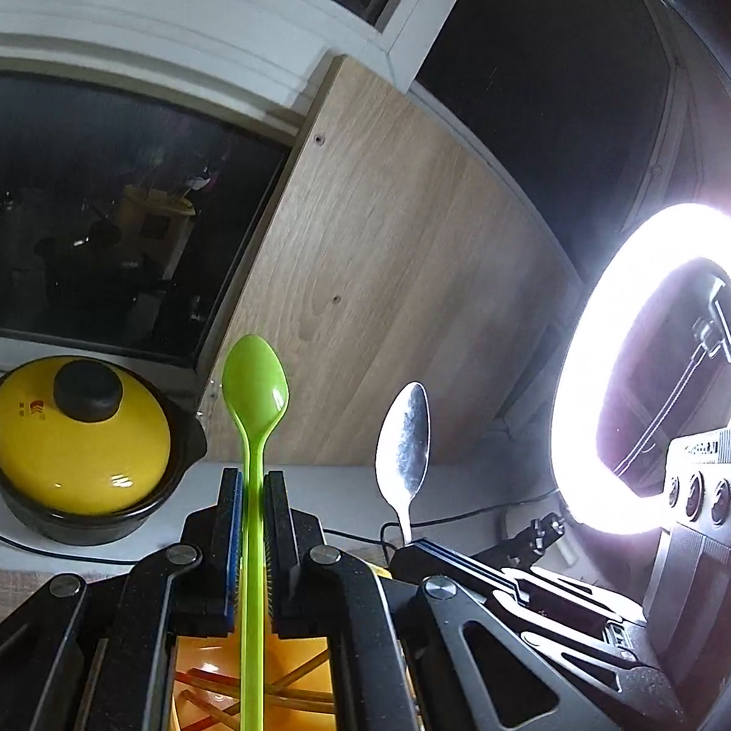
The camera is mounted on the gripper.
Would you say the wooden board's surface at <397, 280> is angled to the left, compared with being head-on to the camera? No
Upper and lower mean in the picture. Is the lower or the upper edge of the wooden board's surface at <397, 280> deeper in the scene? The lower edge
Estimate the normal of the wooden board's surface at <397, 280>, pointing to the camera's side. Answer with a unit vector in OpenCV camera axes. (0.54, 0.52, -0.66)
